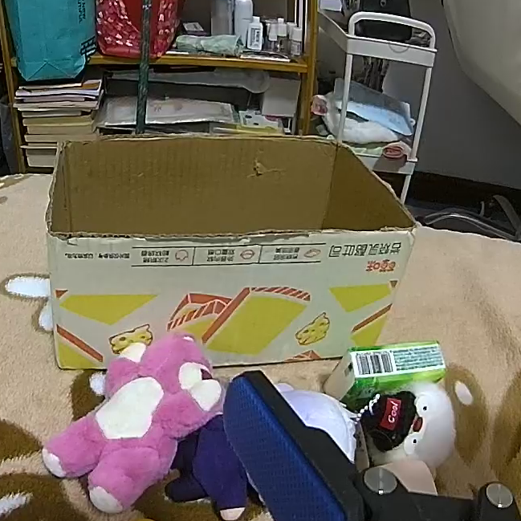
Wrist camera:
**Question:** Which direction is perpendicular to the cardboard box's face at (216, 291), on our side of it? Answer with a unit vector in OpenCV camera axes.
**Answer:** x=0.27, y=0.59, z=-0.76

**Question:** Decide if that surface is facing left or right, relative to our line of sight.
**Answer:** right

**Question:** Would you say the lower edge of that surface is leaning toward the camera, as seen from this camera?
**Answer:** no

